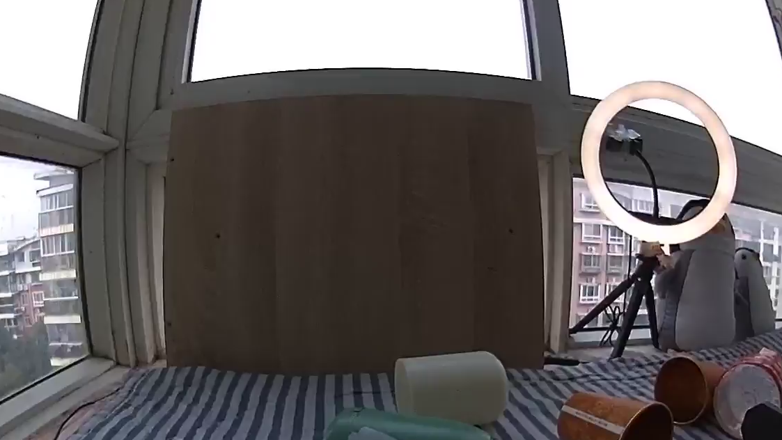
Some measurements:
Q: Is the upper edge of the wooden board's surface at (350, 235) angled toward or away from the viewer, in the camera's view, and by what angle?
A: Away from the viewer by 7°
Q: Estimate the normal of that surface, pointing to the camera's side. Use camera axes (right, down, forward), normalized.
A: (0.07, -0.16, -0.98)
